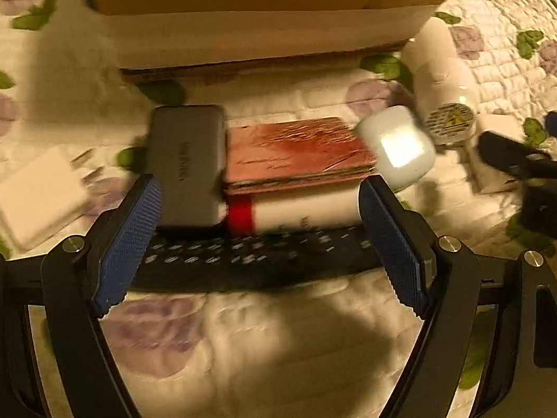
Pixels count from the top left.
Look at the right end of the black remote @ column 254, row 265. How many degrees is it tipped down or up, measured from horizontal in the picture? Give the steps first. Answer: Ends: right column 377, row 244; left column 129, row 268
Result: 5° up
